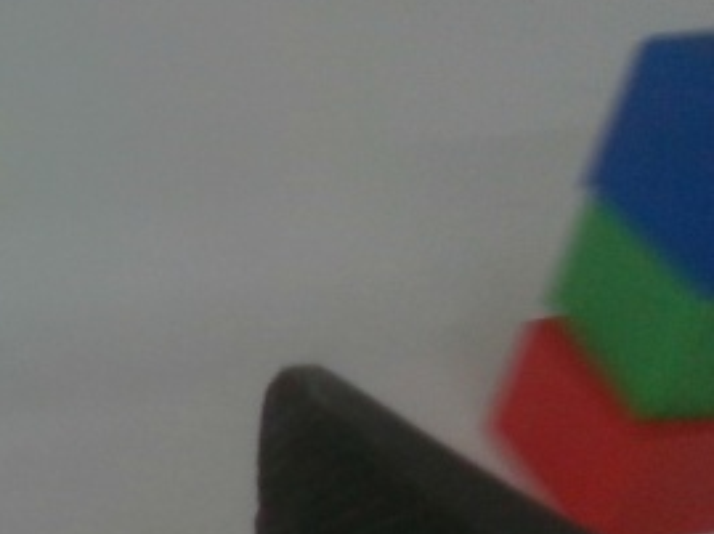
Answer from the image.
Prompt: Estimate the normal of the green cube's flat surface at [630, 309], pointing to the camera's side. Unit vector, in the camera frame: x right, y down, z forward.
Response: [-0.89, 0.09, -0.45]

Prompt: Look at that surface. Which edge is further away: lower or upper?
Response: lower

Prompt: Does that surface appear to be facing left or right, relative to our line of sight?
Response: left

